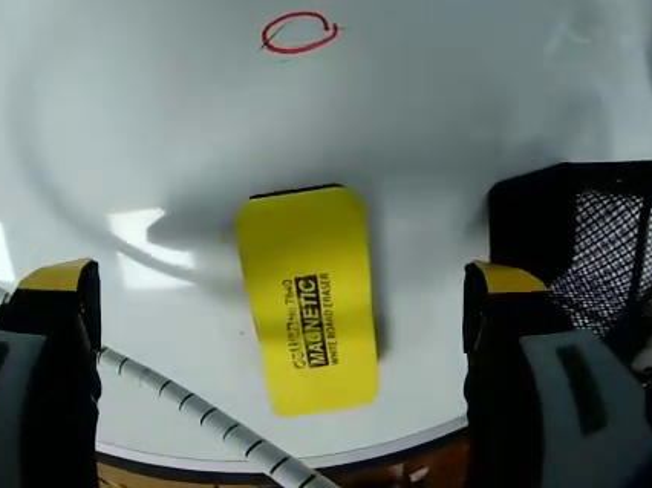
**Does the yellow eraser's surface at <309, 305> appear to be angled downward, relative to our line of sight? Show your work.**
Normal (right, down, forward): (0.12, 0.26, -0.96)
Result: yep

